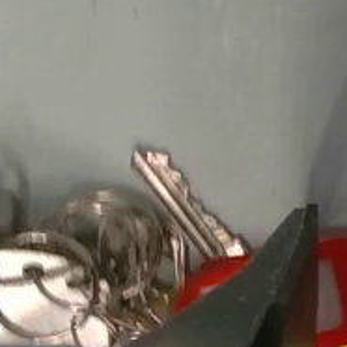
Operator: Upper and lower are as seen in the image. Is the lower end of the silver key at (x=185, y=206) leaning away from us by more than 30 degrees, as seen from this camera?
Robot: no
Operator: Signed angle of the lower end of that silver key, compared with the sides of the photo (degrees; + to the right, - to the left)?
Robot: 39
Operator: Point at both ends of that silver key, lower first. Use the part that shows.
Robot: (x=232, y=265) and (x=137, y=146)
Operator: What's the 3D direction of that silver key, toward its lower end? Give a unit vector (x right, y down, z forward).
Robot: (0.60, 0.77, 0.22)
